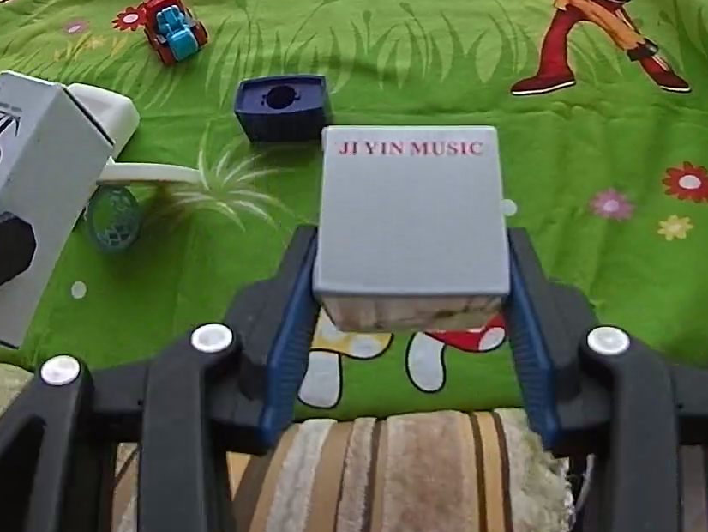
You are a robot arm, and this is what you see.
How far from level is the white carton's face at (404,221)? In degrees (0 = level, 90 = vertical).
12 degrees.
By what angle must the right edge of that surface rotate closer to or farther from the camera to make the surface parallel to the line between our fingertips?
Turn it 4 degrees closer to the camera.
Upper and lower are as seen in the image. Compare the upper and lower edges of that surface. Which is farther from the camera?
Upper.
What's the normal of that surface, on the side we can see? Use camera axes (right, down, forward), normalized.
(-0.02, -0.23, -0.97)
